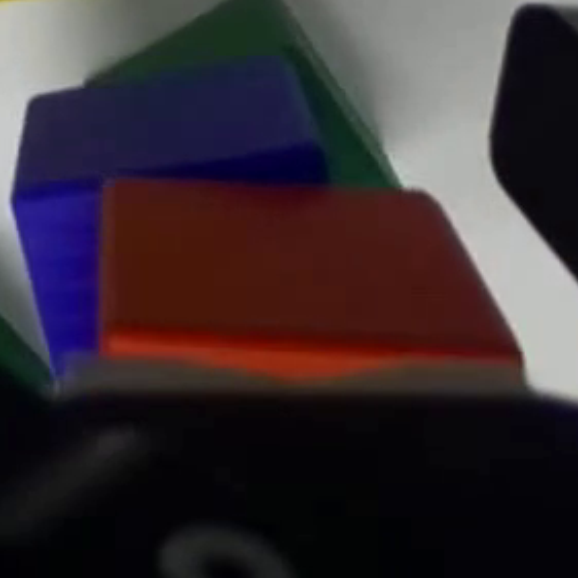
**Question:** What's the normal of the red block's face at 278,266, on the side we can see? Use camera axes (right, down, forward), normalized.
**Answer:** (0.06, -0.88, -0.46)

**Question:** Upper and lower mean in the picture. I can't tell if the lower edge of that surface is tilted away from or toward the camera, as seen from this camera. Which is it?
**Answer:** Toward

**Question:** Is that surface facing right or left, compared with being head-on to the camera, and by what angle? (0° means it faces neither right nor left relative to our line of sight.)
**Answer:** Right by 7°

